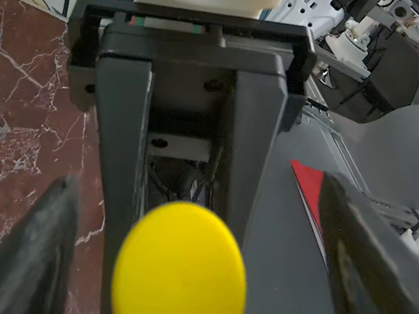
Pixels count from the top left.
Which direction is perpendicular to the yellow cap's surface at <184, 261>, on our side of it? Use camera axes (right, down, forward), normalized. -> (0.09, -0.16, -0.98)
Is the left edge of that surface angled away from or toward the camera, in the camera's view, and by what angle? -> toward the camera by 2°
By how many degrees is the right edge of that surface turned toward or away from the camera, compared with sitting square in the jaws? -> away from the camera by 4°
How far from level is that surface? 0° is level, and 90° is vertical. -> 44°
